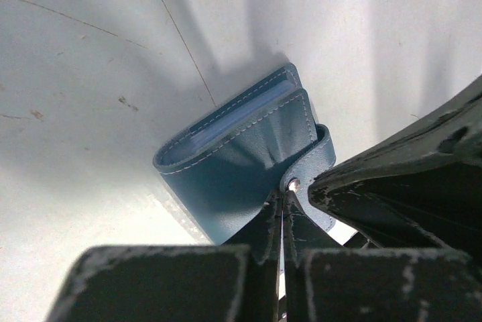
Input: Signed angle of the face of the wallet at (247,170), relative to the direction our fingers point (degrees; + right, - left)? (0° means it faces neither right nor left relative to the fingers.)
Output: 34
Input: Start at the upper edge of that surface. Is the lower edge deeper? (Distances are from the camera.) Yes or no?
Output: Yes.
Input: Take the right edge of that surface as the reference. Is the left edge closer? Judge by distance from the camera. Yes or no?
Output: Yes.
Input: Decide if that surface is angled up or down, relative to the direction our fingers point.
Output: Up.
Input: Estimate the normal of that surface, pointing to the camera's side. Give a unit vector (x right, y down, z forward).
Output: [0.43, 0.44, -0.79]
